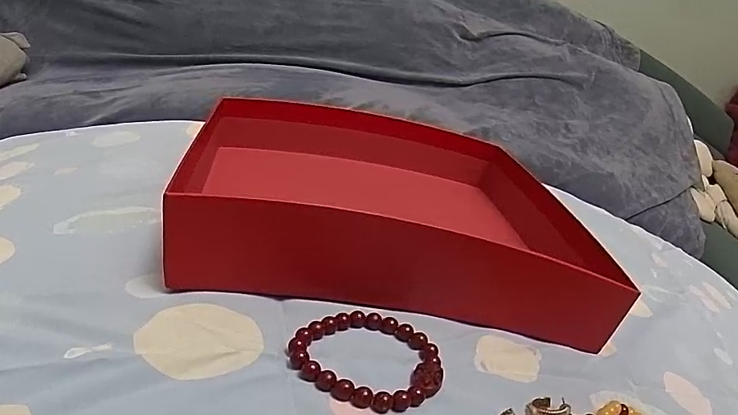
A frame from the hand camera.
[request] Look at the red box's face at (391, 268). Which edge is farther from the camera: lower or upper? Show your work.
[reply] Normal (right, down, forward): [0.13, 0.42, -0.90]
Result: Lower.
